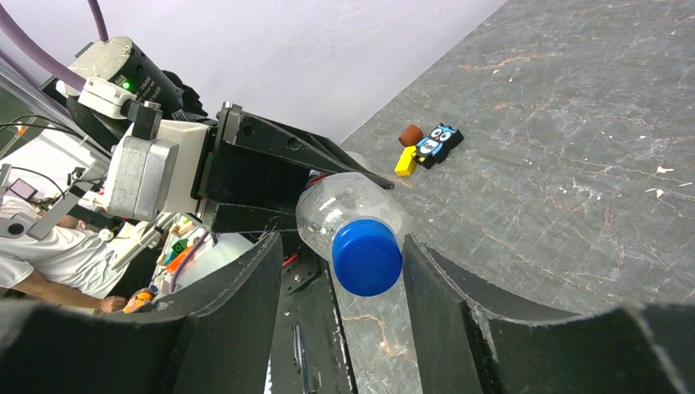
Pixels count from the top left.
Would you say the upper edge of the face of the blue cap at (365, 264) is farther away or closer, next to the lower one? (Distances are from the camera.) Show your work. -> Normal (right, down, forward): [-0.06, 0.21, -0.98]
Result: closer
